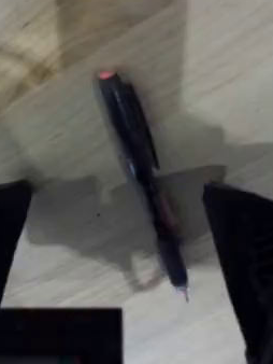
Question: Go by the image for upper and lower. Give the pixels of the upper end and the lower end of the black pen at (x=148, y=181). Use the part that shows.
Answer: (x=112, y=67) and (x=187, y=300)

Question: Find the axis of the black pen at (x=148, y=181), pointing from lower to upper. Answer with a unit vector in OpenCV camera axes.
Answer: (-0.28, -0.84, -0.47)

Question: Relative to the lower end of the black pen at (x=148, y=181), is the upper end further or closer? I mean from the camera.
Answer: closer

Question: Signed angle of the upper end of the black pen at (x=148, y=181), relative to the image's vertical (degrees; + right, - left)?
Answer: -18

